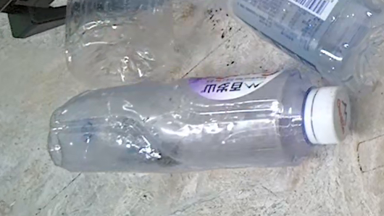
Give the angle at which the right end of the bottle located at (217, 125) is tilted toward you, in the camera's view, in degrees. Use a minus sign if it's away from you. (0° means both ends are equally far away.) 34
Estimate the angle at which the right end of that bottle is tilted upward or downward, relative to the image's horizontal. up by 4°
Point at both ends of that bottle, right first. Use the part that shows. (350, 116) and (48, 137)
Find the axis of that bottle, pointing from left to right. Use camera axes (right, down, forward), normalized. [0.83, -0.02, -0.56]
